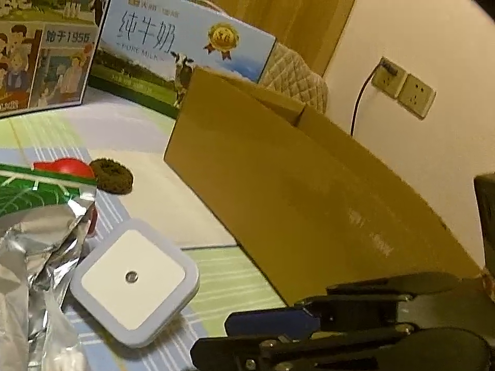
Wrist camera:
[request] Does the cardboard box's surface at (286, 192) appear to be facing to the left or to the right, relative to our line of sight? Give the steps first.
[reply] Normal (right, down, forward): (-0.69, -0.02, -0.73)
Result: To the left.
